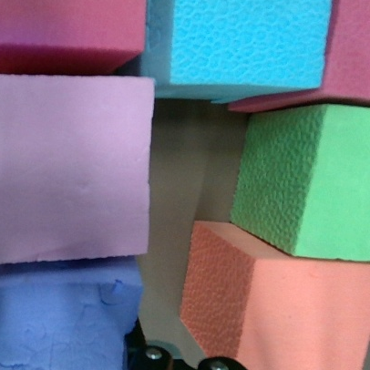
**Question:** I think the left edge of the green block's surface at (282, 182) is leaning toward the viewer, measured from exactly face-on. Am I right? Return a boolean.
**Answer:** false

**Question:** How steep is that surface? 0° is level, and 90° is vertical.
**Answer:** 83°

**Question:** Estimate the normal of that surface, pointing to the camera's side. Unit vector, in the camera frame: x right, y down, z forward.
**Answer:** x=-0.94, y=-0.10, z=-0.33

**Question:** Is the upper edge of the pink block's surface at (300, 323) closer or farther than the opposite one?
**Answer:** closer

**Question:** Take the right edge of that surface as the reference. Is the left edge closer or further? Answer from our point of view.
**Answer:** closer

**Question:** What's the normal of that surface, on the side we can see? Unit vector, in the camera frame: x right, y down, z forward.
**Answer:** x=0.39, y=0.15, z=-0.91

